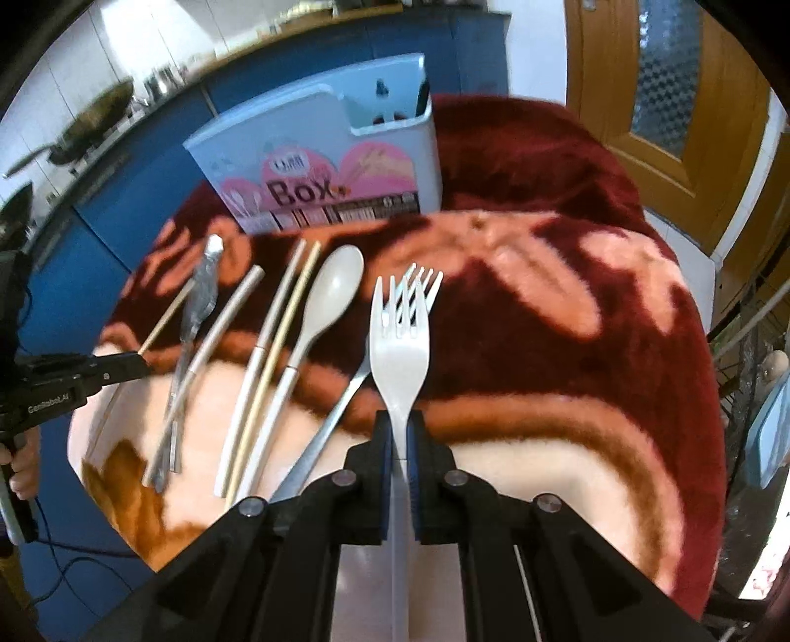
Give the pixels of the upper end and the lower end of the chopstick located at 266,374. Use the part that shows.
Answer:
320,243 and 229,510
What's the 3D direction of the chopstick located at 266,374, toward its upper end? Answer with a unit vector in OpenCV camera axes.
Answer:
(0.20, -0.85, 0.48)
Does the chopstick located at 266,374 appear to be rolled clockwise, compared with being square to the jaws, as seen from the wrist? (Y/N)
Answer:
Y
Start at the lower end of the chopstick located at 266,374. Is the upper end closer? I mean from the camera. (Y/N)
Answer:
N
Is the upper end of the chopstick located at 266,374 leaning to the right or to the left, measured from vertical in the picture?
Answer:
right
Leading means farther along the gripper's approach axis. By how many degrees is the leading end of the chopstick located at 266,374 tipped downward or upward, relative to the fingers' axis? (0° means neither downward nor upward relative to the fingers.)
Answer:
up by 50°
